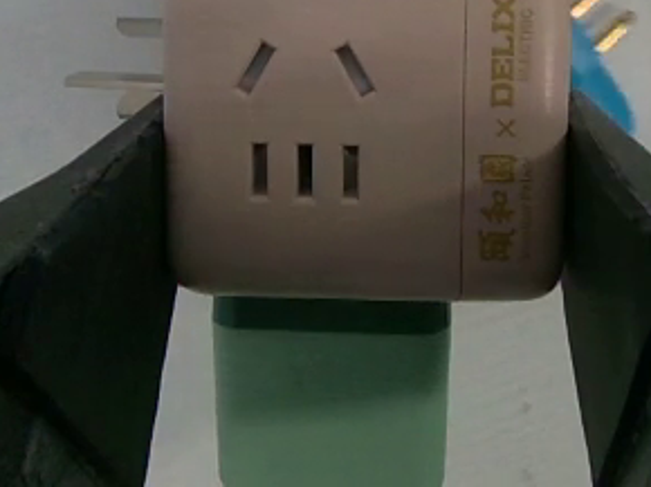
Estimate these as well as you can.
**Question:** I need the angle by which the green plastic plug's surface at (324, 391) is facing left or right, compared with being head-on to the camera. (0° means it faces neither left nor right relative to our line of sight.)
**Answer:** Left by 5 degrees.

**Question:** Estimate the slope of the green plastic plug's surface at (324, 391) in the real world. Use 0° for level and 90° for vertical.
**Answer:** 14 degrees.

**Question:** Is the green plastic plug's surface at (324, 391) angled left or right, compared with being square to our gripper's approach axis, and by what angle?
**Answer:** 0 degrees.

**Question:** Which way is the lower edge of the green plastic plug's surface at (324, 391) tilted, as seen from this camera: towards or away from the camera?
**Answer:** Away.

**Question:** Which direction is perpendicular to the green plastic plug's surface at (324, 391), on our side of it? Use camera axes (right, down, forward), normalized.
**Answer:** (-0.08, 0.45, -0.89)

